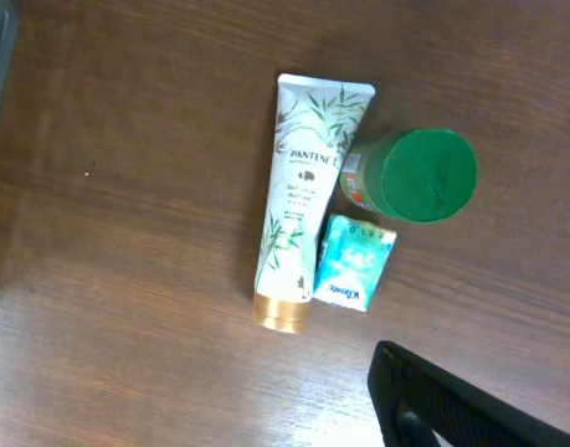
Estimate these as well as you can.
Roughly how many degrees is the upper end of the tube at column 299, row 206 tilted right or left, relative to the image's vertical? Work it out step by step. Ends: upper column 327, row 78; lower column 271, row 328
Result: Right by 13°
